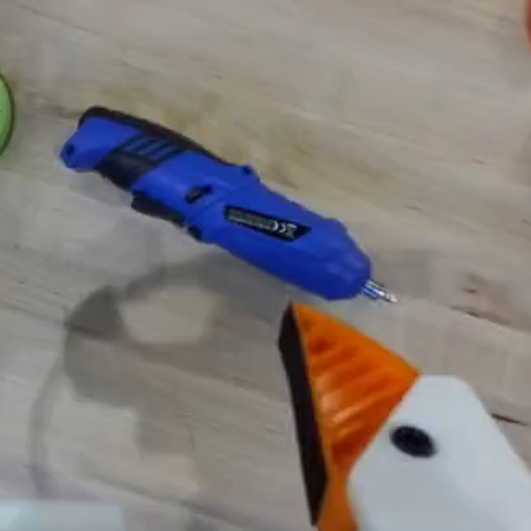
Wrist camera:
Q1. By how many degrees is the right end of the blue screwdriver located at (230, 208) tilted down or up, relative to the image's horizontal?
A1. Down by 30 degrees.

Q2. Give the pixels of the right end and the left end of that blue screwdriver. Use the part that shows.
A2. (395, 301) and (76, 121)

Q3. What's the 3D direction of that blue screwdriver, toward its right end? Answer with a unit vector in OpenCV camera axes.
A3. [0.85, 0.51, 0.10]

